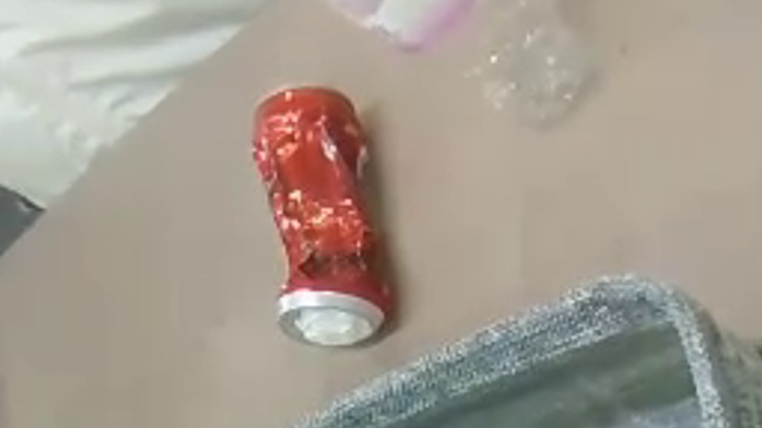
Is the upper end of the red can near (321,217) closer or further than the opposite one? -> Further
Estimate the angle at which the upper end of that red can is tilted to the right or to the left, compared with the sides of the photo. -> 13° left
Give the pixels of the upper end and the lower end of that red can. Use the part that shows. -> (289,88) and (349,347)
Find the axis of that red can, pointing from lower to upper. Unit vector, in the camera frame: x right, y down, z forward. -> x=-0.20, y=-0.82, z=0.53
